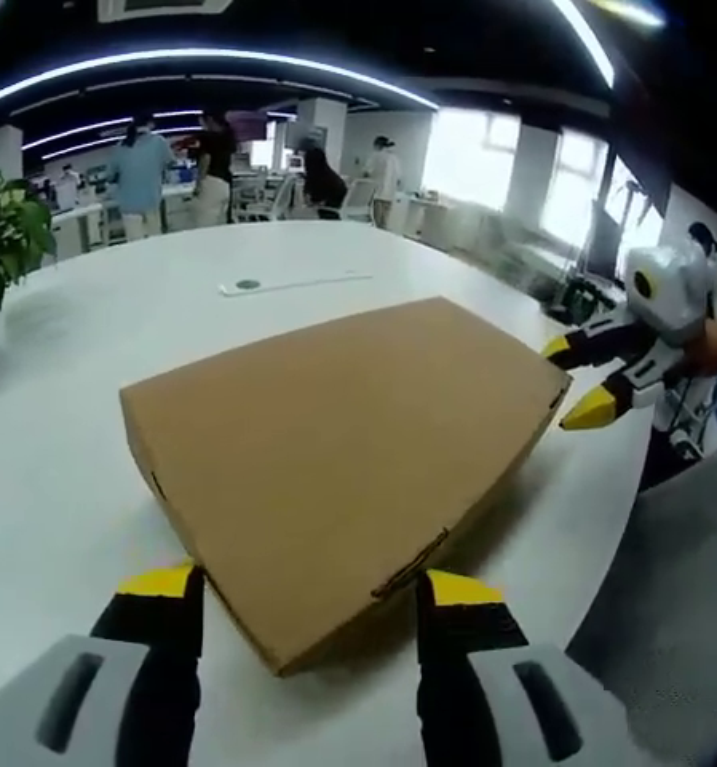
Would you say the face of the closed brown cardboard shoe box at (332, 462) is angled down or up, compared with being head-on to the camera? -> Up.
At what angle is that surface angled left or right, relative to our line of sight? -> 10 degrees right.
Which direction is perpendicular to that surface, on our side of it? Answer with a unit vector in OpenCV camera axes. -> x=0.18, y=-0.79, z=-0.59
